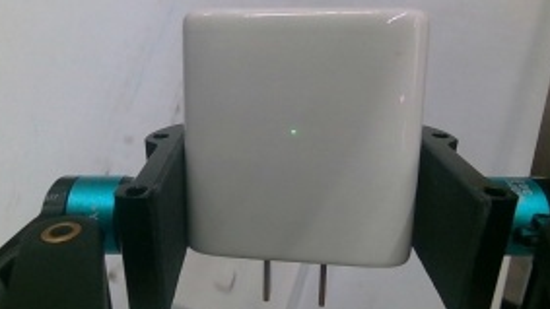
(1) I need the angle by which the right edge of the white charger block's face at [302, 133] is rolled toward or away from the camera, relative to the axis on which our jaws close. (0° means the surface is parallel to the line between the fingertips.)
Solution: Toward by 7 degrees
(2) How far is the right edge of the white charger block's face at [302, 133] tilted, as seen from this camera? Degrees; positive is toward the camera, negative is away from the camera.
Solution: 2
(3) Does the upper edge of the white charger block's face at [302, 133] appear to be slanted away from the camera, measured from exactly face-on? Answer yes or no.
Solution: No
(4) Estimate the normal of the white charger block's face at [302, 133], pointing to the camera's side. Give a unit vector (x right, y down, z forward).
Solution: x=-0.09, y=0.20, z=-0.98
